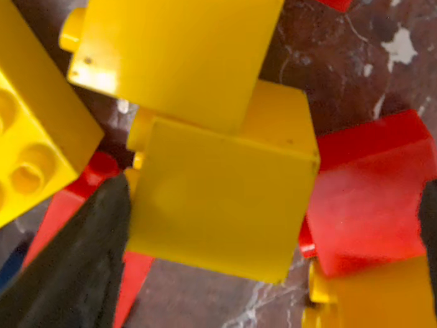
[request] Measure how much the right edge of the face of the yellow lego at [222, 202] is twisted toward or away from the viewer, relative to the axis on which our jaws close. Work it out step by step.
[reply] Normal (right, down, forward): (-0.06, 0.54, -0.84)
Line between the fingertips: (0.99, 0.02, -0.10)
Result: 2° away from the viewer
